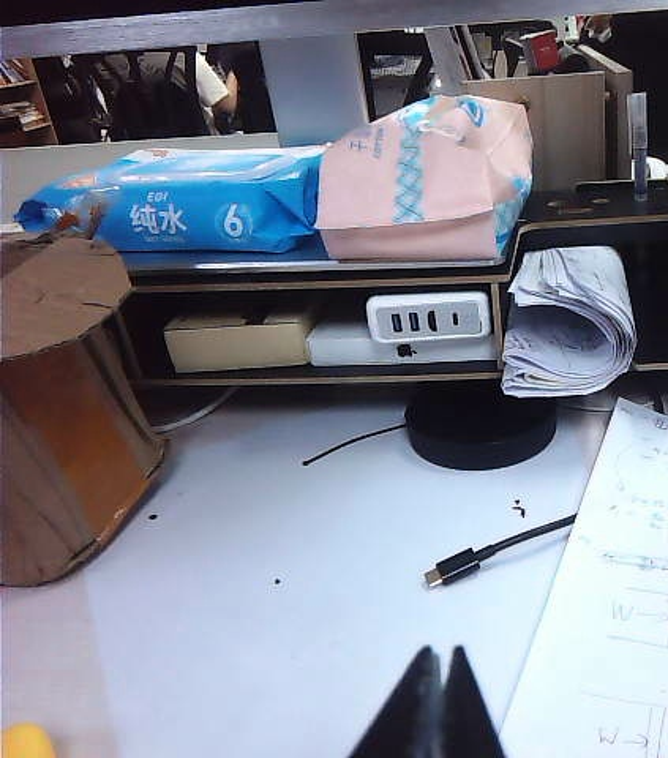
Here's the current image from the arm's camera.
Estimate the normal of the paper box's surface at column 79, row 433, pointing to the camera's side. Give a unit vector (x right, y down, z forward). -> (0.94, -0.06, -0.33)
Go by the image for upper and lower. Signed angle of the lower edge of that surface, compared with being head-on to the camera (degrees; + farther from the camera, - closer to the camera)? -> -3
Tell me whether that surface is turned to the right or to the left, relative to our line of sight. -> To the right
